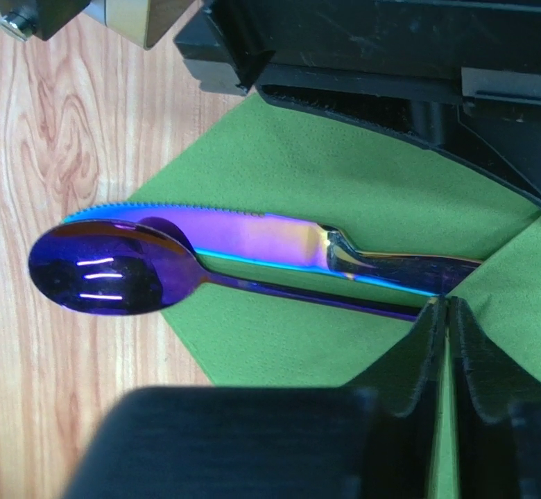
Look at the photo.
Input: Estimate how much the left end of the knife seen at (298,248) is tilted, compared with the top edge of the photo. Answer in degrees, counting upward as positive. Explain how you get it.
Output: Ends: left (70,195); right (475,289)
Result: 13
